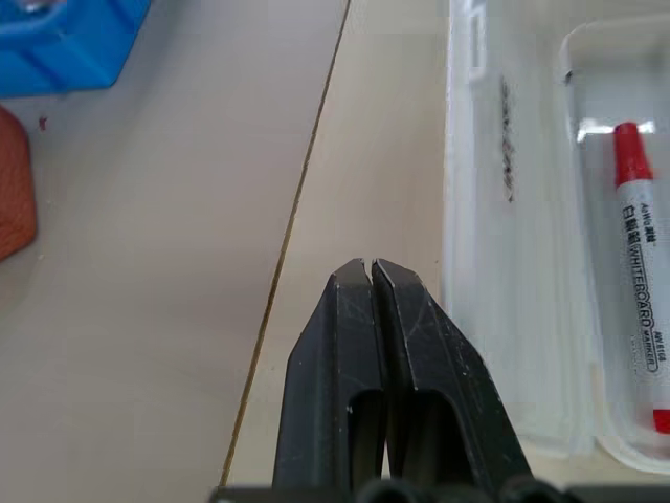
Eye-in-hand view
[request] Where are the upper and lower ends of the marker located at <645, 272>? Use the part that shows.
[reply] <628, 122> and <664, 433>
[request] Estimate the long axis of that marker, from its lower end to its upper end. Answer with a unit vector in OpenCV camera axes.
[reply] [0.13, -0.94, 0.32]
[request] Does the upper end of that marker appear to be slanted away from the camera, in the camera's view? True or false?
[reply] True
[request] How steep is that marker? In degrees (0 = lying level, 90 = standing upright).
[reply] 2°
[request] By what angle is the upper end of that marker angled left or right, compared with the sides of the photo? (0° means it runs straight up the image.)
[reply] Left by 7°
